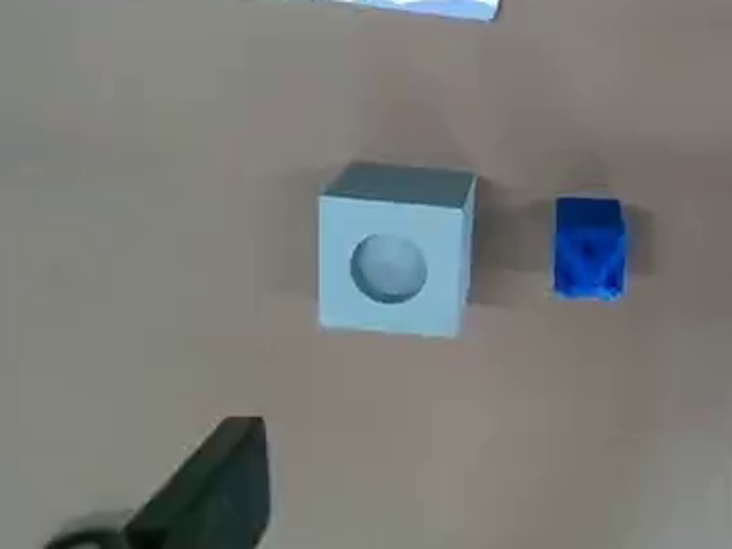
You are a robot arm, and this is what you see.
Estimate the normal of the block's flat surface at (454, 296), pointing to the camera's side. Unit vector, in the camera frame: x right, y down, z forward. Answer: [-0.23, 0.38, -0.90]
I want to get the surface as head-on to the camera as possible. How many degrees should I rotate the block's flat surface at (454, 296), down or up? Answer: Turn it 24° up.
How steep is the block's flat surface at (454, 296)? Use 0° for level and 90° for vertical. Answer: 0°.
